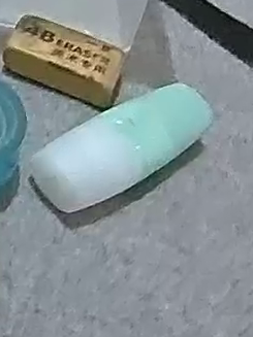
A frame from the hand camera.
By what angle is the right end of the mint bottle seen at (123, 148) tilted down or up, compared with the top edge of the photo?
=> up by 29°
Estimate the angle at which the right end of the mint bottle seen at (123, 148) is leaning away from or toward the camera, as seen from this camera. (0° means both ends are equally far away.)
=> away by 42°
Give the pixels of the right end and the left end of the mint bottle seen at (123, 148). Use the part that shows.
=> (207, 99) and (36, 194)
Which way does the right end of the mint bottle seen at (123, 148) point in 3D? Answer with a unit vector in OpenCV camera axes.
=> [0.68, -0.35, 0.64]
